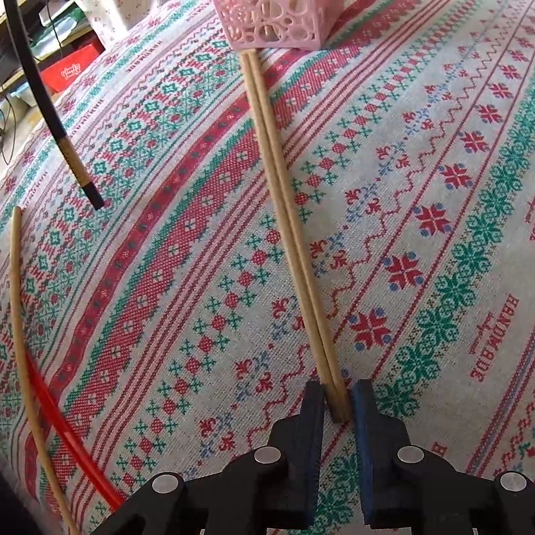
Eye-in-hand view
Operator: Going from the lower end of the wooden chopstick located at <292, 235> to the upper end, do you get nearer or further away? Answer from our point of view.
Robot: further away
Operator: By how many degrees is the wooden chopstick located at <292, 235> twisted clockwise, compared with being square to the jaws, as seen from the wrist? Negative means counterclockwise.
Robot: -18
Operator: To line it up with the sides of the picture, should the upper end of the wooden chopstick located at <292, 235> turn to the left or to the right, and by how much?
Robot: turn it right by 15°
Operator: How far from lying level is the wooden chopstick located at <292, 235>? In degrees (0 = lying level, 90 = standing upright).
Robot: 0°
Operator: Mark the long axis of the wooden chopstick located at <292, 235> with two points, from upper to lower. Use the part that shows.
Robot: <247, 49> and <344, 421>
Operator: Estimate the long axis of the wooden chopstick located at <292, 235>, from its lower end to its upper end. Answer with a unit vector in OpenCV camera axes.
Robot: (-0.22, -0.91, 0.35)
